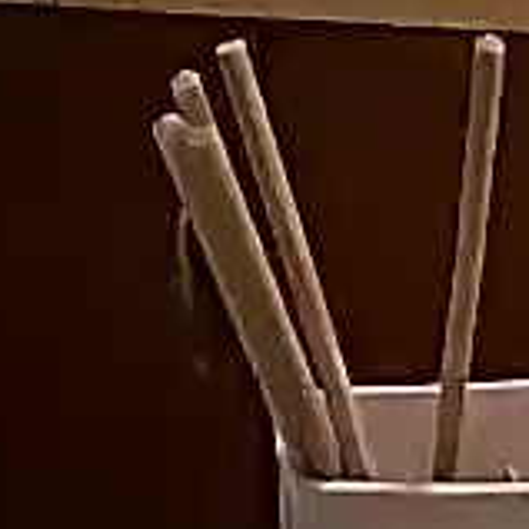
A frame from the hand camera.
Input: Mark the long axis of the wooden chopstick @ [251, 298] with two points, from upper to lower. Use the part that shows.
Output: [176, 113] and [325, 484]
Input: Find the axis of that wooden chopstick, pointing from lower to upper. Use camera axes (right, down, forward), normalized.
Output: x=-0.30, y=-0.76, z=-0.58
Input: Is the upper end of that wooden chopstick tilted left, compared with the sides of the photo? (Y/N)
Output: Y
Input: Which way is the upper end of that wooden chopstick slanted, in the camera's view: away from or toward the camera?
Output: Toward the camera.
